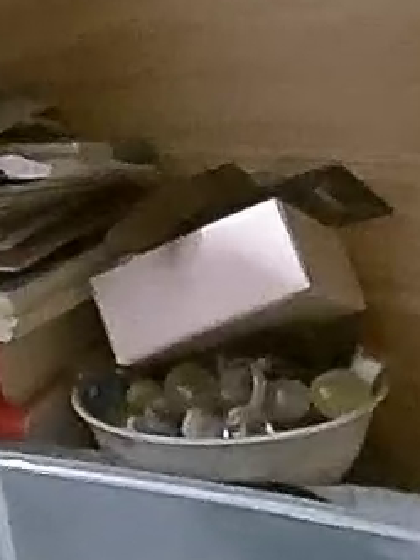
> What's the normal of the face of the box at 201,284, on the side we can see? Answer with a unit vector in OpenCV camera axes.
[-0.38, -0.02, -0.93]
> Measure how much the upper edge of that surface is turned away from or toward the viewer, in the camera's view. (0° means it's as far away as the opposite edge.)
1 degree away.
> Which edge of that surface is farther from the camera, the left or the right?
Left.
